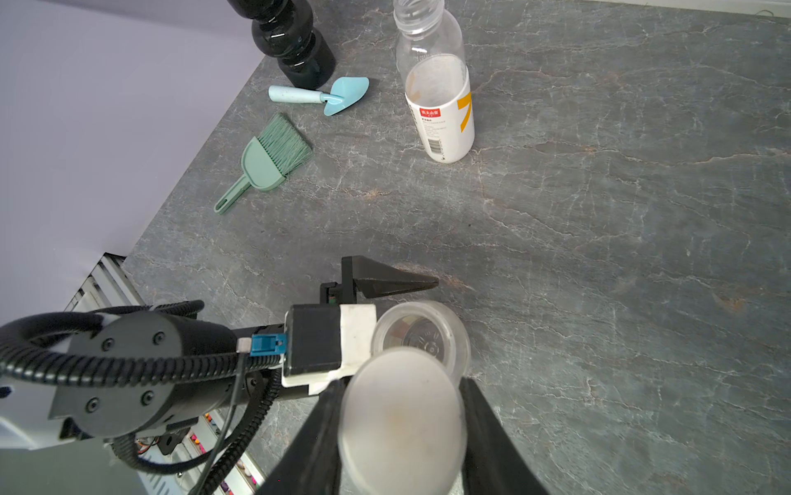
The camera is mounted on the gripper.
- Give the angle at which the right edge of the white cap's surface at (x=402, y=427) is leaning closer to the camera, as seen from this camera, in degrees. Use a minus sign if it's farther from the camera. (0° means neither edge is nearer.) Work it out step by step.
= Normal (right, down, forward): x=-0.03, y=-0.43, z=-0.90
Result: 0
